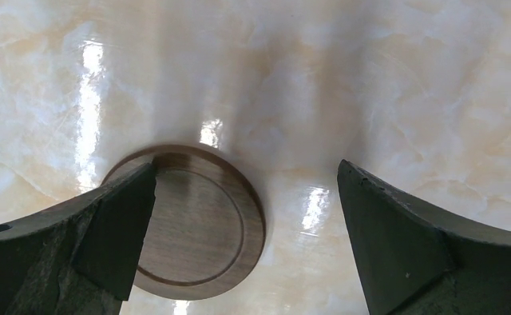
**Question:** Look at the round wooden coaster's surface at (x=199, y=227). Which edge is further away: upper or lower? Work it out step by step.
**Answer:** Normal (right, down, forward): (-0.06, 0.38, -0.92)
Result: the lower edge

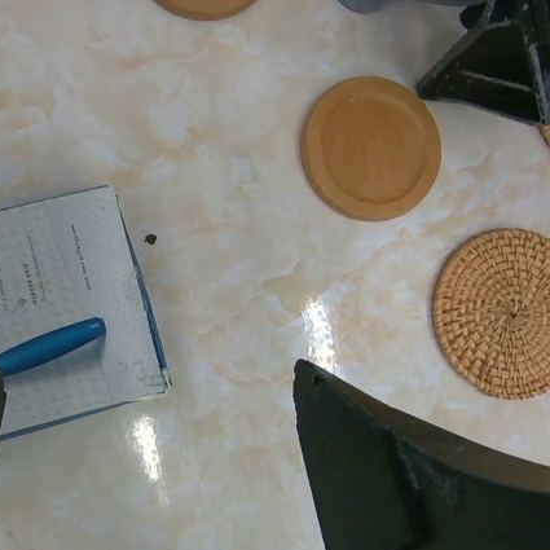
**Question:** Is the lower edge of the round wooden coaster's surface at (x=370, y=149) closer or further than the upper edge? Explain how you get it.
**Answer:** Normal (right, down, forward): (0.35, -0.12, -0.93)
Result: closer

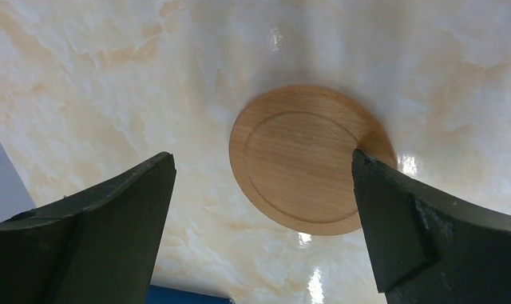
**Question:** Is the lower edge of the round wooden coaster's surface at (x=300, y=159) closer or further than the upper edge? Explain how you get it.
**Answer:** Normal (right, down, forward): (-0.41, 0.49, -0.77)
Result: further

